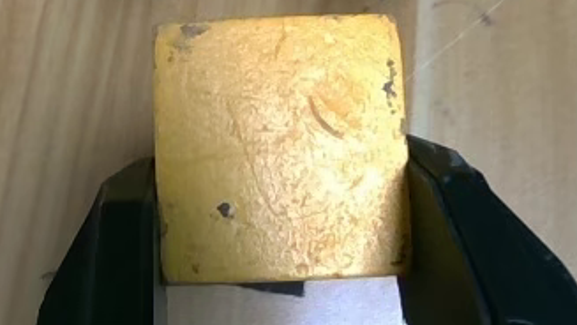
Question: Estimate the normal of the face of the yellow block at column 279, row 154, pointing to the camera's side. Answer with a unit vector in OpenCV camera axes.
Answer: x=0.13, y=-0.10, z=-0.99

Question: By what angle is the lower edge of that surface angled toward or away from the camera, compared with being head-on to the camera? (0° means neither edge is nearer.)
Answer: 6° toward

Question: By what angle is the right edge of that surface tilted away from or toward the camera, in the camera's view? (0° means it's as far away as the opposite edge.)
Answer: 7° away

